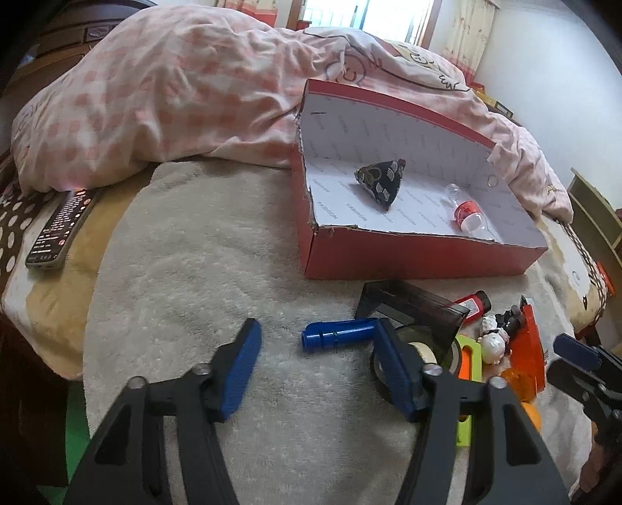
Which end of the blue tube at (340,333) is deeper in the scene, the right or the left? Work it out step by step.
Ends: right (379,327); left (300,339)
Axis, left to right (right, down, forward): (0.98, -0.07, 0.17)
Result: Right.

